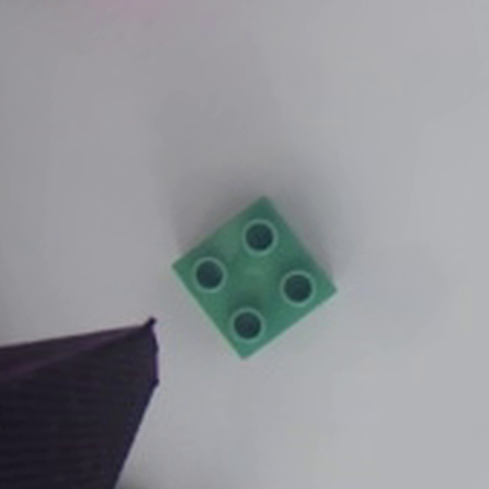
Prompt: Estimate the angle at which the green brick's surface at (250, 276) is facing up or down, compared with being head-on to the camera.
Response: 5° down

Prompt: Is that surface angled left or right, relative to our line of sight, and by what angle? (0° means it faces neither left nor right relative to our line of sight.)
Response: 4° left

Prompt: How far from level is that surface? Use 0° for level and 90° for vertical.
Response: 1°

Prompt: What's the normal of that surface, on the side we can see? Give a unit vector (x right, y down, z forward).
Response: (-0.09, 0.04, -1.00)

